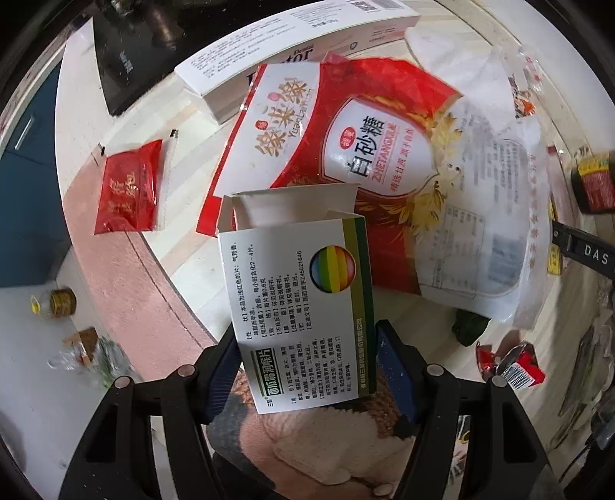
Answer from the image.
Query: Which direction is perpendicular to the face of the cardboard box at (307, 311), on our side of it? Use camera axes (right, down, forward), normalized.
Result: [0.15, 0.02, -0.99]
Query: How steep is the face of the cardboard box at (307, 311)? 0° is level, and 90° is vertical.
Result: 8 degrees
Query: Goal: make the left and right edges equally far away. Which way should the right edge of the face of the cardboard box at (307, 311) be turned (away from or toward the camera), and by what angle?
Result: turn it 9 degrees toward the camera
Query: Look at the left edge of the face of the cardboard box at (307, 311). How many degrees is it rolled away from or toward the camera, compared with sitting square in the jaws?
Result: 8 degrees toward
